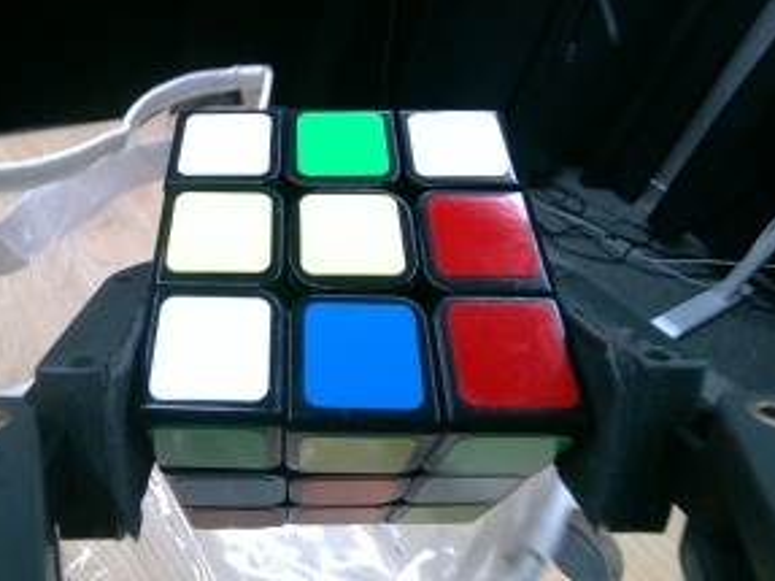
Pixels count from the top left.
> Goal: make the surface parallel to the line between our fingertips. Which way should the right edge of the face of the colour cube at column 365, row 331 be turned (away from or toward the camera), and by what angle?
Turn it 1 degree toward the camera.
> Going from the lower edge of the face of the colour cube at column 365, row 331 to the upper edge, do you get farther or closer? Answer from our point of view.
Farther.
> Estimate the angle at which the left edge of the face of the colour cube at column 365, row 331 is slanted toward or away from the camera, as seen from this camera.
8 degrees toward.
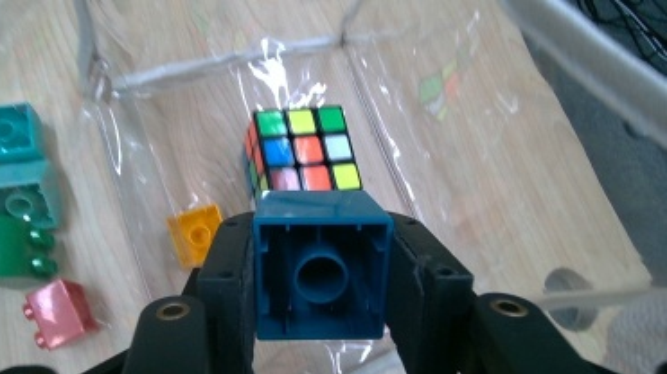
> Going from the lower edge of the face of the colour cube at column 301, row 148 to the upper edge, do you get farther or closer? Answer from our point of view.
Farther.
